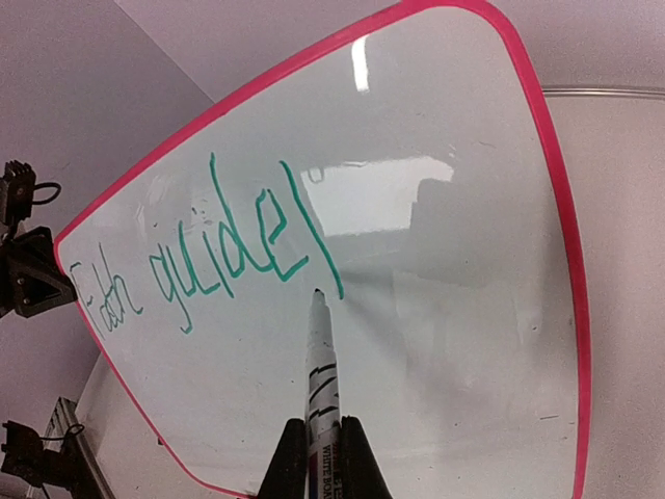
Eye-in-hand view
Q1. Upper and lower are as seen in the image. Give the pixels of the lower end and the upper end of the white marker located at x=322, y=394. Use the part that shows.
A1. x=325, y=498 and x=320, y=289

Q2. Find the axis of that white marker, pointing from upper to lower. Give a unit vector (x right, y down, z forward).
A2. x=0.04, y=0.48, z=-0.87

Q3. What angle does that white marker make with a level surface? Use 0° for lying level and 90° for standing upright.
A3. 20 deg

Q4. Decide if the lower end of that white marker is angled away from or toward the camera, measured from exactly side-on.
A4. toward

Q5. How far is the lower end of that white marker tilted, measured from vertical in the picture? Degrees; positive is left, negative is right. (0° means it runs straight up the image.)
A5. -1

